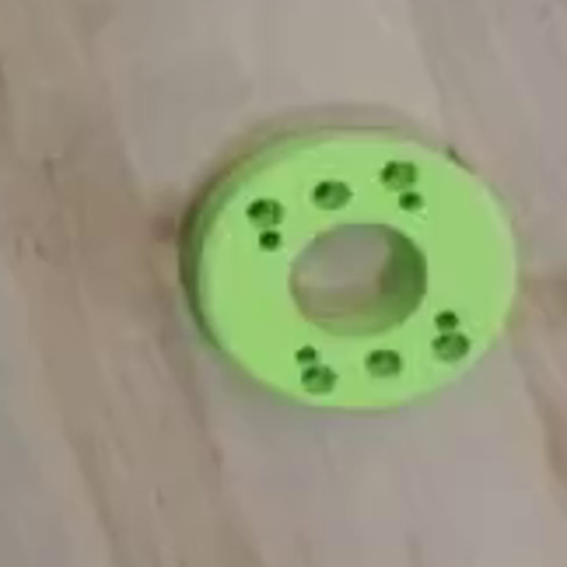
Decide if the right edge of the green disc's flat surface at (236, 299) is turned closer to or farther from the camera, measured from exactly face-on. farther
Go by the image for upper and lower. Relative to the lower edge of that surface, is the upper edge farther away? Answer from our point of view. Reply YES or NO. NO
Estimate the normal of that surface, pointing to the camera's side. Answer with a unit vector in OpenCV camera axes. [0.35, 0.29, -0.89]
